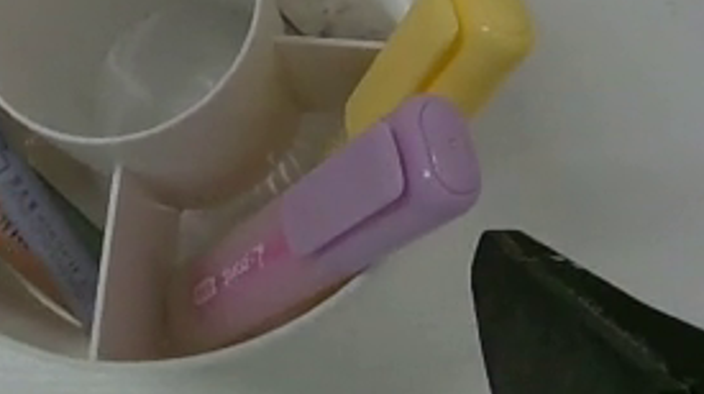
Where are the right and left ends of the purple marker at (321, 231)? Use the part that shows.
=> (471, 126) and (171, 336)
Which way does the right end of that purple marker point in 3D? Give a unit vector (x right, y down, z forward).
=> x=0.59, y=-0.43, z=-0.68
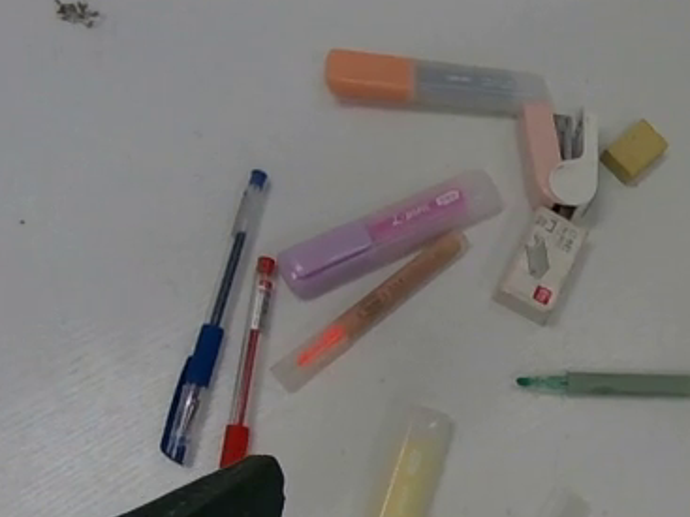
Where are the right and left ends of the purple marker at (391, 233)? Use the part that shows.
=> (495, 185) and (285, 282)
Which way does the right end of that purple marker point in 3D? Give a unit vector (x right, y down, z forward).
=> x=0.88, y=-0.42, z=0.20
